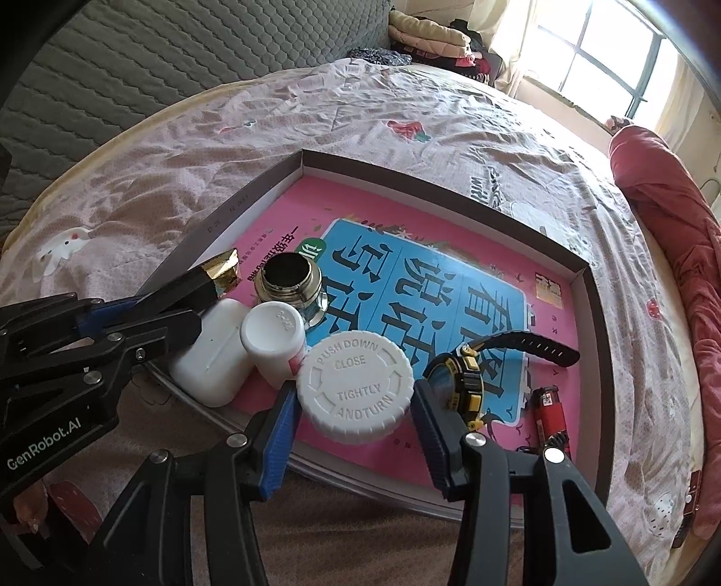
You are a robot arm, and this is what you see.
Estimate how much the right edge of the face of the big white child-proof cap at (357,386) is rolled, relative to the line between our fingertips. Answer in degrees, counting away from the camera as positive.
-3

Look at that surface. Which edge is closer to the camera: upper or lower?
The lower edge.

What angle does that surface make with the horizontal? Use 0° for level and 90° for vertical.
11 degrees.

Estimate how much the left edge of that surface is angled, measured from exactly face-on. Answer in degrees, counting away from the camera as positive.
3

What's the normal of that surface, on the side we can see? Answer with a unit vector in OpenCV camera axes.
[-0.03, -0.67, -0.74]

